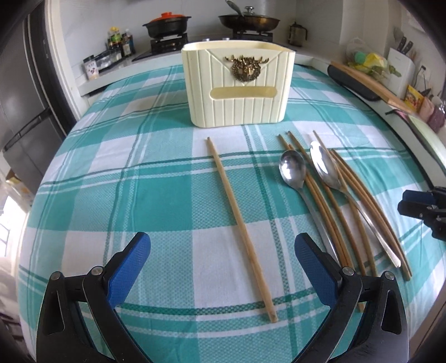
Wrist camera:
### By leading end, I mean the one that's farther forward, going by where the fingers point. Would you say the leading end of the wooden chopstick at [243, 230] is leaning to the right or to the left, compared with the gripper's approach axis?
Left

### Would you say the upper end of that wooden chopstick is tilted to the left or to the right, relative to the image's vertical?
Left

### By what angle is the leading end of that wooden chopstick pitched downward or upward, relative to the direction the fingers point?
Up by 36 deg

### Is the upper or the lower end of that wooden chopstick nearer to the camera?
Lower

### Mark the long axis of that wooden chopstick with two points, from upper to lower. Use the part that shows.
[208, 137] and [275, 322]

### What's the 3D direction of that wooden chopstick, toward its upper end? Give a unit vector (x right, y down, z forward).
(-0.27, -0.75, 0.61)

